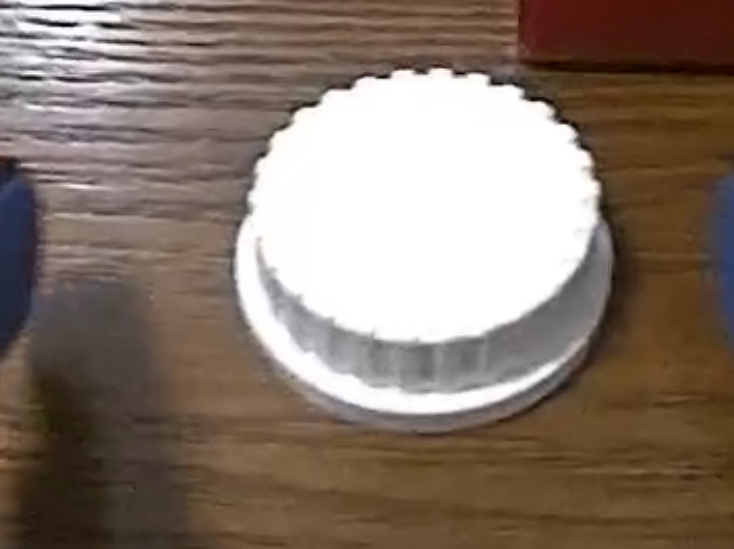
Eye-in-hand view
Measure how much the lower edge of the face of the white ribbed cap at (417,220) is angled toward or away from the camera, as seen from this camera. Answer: Toward by 35°.
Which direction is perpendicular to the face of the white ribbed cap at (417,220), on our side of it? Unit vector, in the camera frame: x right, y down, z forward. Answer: x=-0.01, y=-0.54, z=-0.84
